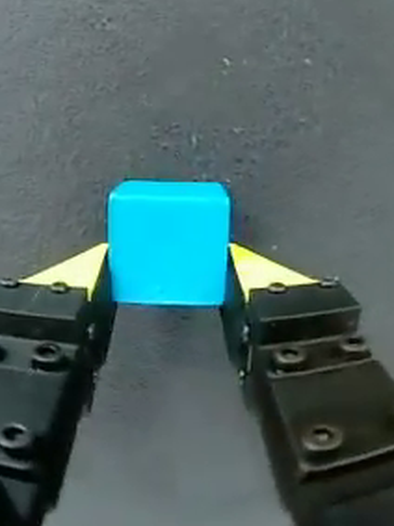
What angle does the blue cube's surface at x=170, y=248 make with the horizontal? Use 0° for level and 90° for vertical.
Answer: 6 degrees
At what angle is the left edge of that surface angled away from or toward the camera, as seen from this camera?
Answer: 0 degrees
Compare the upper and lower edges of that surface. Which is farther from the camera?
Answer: Lower
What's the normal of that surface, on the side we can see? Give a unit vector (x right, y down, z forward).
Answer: (0.08, 0.21, -0.97)
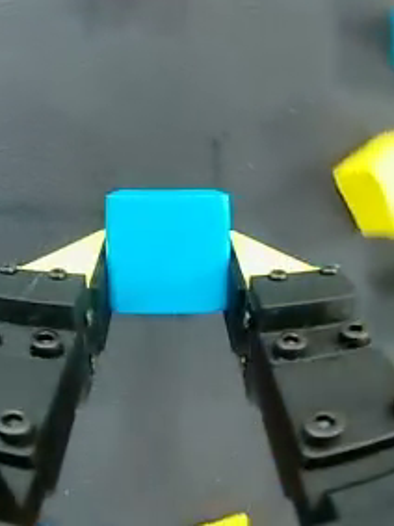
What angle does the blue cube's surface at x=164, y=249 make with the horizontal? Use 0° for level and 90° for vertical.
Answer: 7 degrees
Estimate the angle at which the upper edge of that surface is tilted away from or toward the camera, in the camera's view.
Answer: Toward by 4 degrees
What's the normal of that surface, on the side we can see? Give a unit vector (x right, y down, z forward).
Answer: (0.06, 0.10, -0.99)
